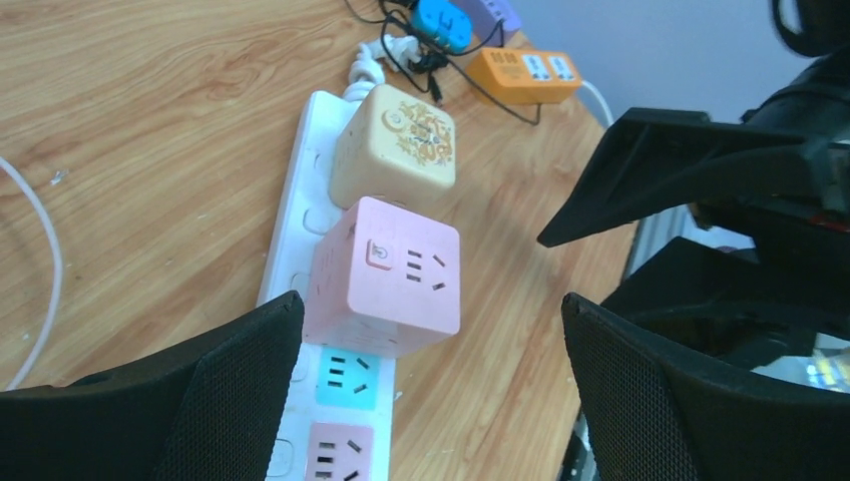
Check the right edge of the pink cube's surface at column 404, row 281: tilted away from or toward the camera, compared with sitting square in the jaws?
away

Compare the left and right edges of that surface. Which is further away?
right

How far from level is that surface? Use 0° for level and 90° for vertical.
1 deg

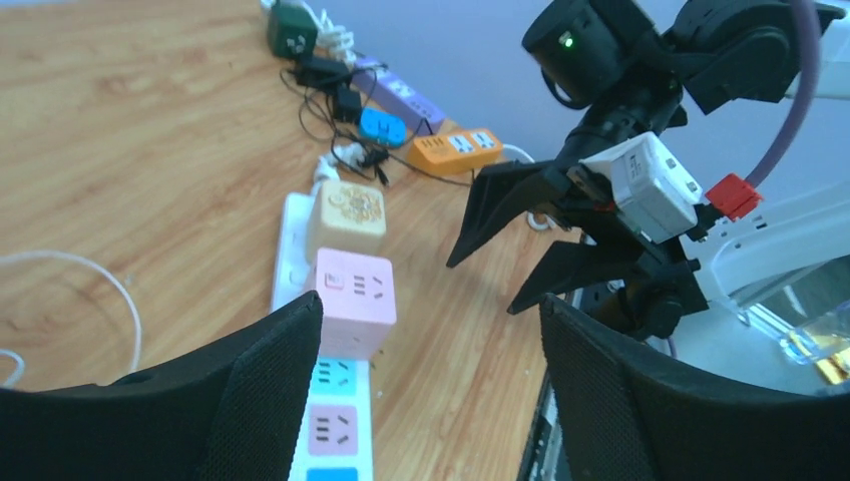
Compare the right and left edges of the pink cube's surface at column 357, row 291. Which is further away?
right

